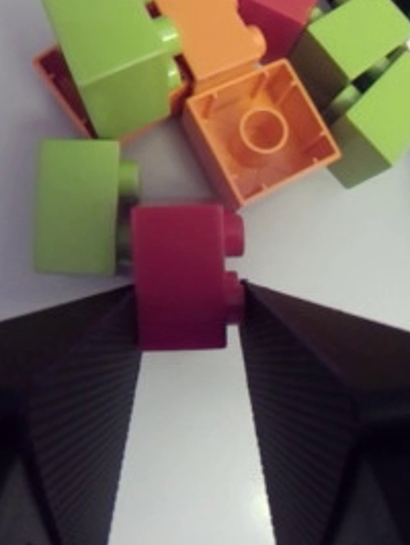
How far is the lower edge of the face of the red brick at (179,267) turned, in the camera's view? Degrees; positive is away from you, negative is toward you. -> 6
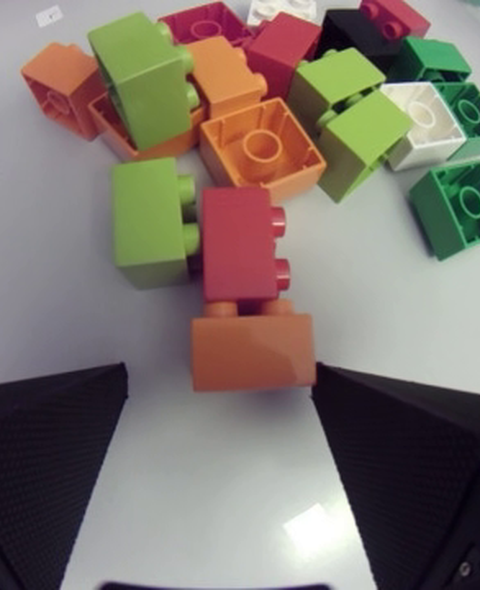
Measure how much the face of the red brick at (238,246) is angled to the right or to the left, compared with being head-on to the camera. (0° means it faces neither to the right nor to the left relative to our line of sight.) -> 4 degrees right
